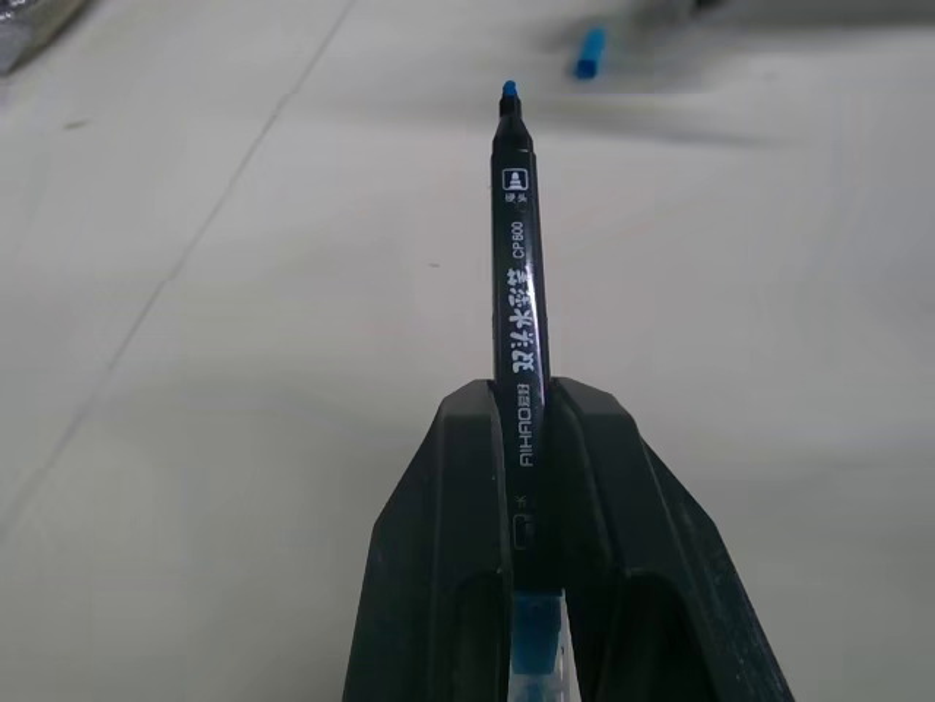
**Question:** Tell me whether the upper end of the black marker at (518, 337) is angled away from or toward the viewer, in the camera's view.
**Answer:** away

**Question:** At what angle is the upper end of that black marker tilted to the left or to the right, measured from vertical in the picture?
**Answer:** left by 2 deg

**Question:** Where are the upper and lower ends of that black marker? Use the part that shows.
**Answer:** (510, 81) and (525, 590)

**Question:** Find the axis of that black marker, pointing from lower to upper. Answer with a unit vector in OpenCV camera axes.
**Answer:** [0.01, -0.91, 0.42]

